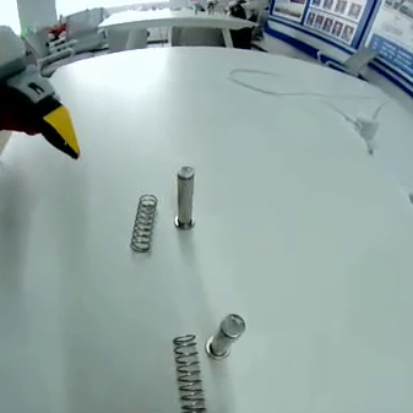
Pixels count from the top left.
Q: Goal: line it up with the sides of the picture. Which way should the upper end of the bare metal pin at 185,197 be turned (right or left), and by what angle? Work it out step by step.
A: Ends: upper 186,166; lower 184,228
Result: turn it left by 1 deg
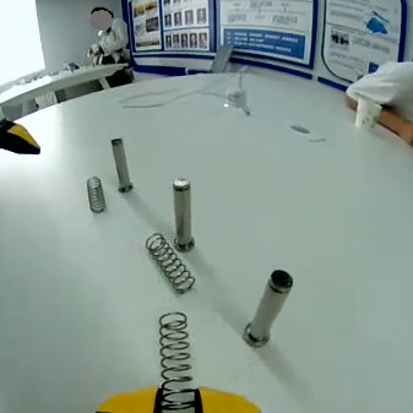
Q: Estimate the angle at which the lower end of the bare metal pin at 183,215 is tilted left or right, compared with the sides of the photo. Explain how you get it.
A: Ends: lower 184,251; upper 181,179
Result: right by 3 deg
